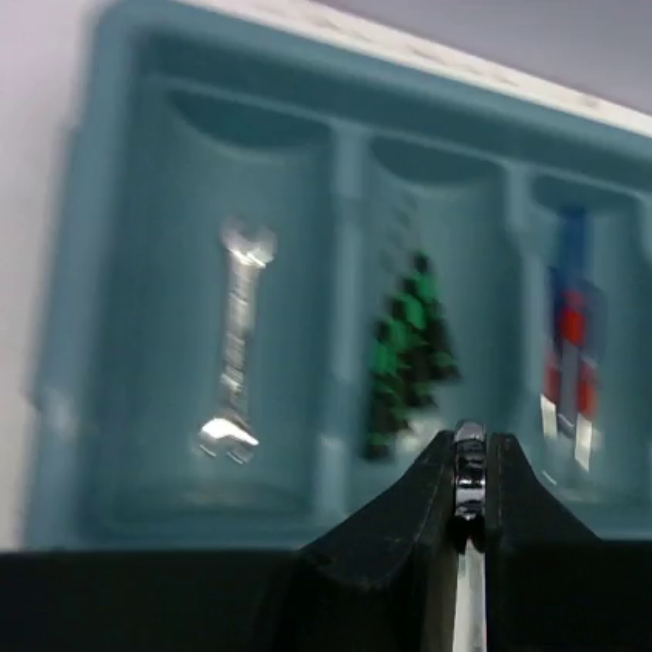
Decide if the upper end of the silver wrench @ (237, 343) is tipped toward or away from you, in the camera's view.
Away from me.

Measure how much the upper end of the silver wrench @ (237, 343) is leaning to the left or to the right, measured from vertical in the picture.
To the right by 6°.

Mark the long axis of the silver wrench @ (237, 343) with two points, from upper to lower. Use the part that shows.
(250, 225) and (225, 462)

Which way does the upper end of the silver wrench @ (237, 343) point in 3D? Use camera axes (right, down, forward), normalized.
(0.09, -0.96, 0.25)

